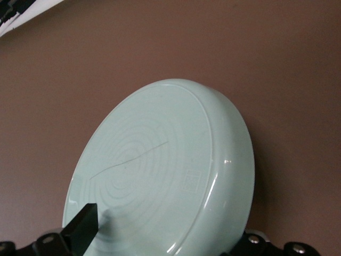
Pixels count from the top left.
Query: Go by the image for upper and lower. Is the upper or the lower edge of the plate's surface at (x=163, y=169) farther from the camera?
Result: Upper.
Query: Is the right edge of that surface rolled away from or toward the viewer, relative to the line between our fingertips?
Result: Toward.
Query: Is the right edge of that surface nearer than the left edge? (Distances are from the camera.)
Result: Yes.
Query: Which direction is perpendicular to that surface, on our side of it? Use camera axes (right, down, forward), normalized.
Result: (-0.59, -0.42, -0.69)
